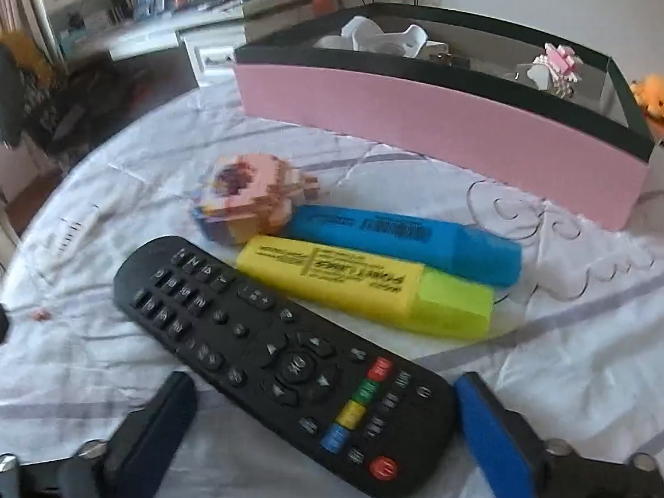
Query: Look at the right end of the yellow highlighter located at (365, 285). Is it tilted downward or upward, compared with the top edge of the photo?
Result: Downward.
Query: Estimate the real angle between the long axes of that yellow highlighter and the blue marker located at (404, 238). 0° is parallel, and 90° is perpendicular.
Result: 2 degrees.
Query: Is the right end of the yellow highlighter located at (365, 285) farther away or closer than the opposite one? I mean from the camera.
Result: Closer.
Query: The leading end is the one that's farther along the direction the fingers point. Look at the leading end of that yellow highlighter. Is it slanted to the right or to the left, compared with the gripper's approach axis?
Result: To the left.
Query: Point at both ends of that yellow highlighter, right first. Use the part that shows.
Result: (490, 319) and (239, 252)
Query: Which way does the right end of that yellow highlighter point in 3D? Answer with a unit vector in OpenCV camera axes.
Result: (0.92, 0.22, -0.33)
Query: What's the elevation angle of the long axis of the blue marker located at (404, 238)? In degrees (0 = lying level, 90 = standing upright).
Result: 3 degrees.
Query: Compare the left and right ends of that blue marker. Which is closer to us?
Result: The right end.
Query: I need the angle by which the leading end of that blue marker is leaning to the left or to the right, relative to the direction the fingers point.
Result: To the left by 65 degrees.
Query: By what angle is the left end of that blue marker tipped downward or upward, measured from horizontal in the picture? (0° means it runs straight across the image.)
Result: Upward by 12 degrees.
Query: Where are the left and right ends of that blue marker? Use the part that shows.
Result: (286, 215) and (521, 266)
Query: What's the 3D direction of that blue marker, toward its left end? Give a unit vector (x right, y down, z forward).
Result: (-0.91, -0.20, 0.36)
